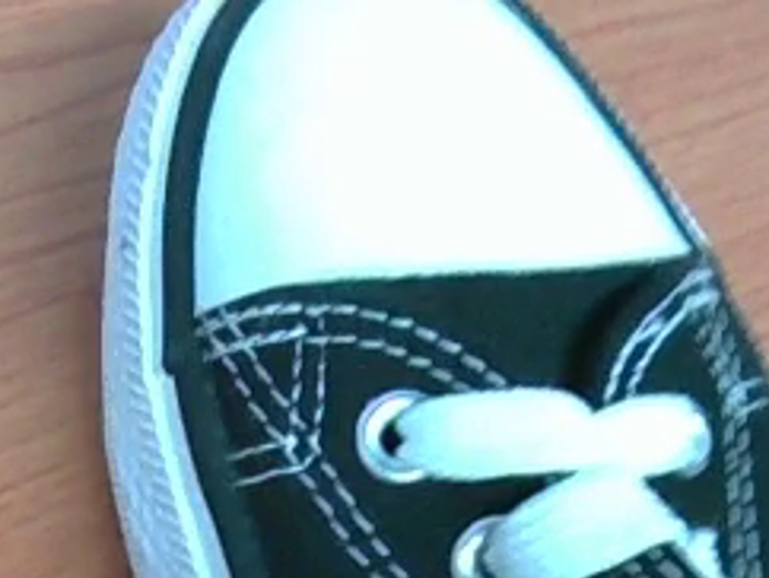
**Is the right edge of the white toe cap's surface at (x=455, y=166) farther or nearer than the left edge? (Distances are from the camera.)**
farther

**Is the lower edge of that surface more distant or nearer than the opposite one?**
nearer

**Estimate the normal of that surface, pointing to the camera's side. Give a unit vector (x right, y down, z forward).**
(0.45, -0.54, -0.71)

